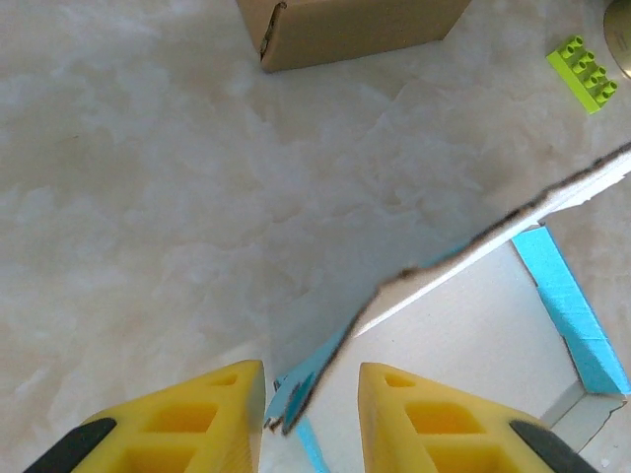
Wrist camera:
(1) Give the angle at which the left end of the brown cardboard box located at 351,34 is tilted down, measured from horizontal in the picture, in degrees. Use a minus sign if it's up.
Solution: 7
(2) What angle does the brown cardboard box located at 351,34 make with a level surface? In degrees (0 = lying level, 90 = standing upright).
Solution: 3 degrees
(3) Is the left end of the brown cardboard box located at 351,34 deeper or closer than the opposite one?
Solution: closer
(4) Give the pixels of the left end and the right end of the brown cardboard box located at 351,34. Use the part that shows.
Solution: 243,47 and 467,21
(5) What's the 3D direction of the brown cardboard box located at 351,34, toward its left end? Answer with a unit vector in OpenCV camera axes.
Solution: [-0.86, 0.30, -0.41]
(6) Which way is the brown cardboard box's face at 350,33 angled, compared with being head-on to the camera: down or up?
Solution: down
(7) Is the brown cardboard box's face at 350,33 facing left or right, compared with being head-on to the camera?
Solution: right
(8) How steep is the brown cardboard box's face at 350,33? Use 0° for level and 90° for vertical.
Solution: 83 degrees
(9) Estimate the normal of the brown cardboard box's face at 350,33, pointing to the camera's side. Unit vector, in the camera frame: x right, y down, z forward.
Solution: [0.40, 0.90, -0.18]
